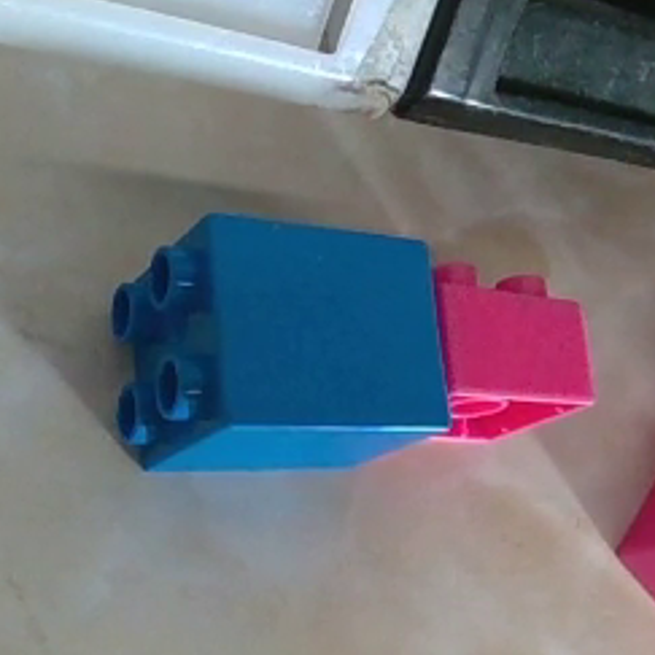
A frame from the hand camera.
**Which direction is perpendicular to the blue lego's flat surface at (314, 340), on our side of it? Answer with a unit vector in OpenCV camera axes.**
x=0.48, y=-0.31, z=-0.82

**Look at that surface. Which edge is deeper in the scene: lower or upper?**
upper

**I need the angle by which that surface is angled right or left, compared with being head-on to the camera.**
right by 29 degrees

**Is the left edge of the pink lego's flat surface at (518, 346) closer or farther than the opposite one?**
closer

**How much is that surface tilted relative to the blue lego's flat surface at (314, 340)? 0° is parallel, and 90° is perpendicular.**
1 degree

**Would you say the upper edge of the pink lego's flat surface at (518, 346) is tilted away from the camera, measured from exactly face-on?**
yes

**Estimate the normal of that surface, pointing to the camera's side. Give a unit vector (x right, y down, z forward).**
x=0.47, y=-0.31, z=-0.83

